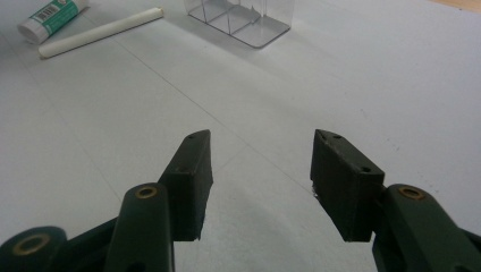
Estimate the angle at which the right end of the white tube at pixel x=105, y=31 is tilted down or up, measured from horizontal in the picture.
Up by 19°.
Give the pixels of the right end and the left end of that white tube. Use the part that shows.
x=162, y=11 and x=39, y=53
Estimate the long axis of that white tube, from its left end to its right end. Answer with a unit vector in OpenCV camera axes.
[0.84, -0.46, 0.29]
